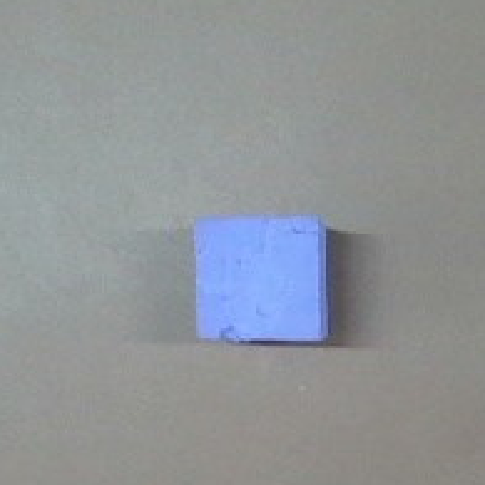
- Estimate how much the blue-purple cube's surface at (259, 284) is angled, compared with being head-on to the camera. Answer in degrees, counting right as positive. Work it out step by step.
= Normal (right, down, forward): [-0.14, -0.06, -0.99]
Result: -7
